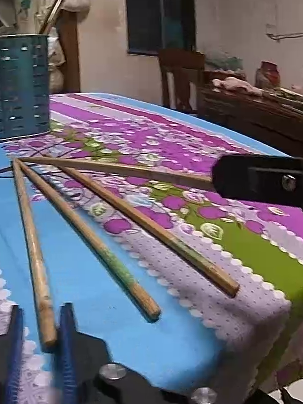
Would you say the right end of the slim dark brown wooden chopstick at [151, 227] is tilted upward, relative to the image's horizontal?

no

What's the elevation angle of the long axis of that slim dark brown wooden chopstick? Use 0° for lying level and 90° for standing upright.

1°

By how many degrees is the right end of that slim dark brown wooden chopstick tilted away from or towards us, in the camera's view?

41° towards

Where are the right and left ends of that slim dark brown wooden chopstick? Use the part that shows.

[237, 293] and [61, 165]

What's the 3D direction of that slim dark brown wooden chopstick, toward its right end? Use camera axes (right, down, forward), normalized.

[0.67, 0.41, -0.61]

